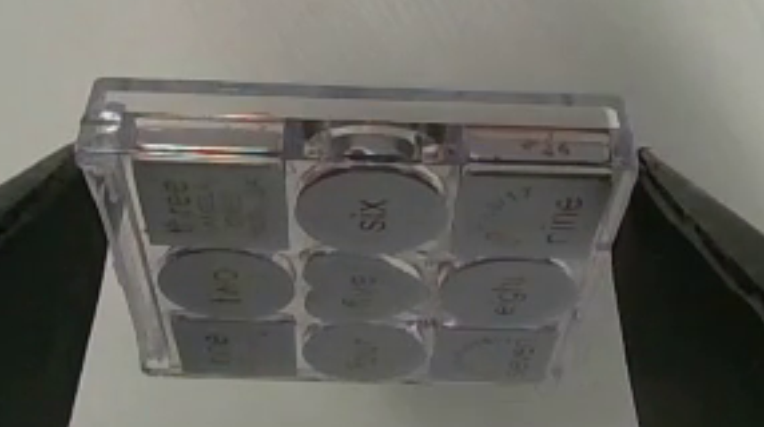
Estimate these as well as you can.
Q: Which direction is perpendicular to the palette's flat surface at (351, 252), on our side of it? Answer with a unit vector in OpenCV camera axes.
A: x=-0.03, y=0.81, z=-0.59
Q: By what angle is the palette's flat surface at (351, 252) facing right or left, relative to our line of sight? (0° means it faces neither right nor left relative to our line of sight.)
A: 5° left
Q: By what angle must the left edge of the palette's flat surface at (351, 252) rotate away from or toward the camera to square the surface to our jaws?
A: 0°
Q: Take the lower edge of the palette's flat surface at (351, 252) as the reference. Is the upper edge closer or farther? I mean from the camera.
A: closer
